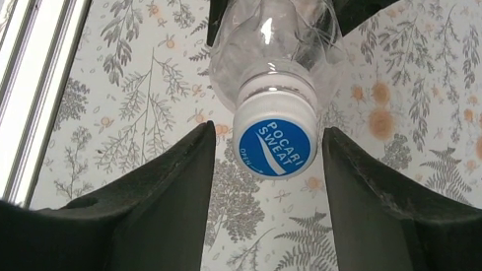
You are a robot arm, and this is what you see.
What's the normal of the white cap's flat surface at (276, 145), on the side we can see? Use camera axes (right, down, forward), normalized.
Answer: [-0.06, 0.56, -0.83]
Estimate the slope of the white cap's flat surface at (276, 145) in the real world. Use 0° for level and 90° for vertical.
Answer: 42°.
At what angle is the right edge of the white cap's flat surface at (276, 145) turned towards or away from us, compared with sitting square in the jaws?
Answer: Away by 1°.
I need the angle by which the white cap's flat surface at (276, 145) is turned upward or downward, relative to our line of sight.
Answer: Down by 36°.
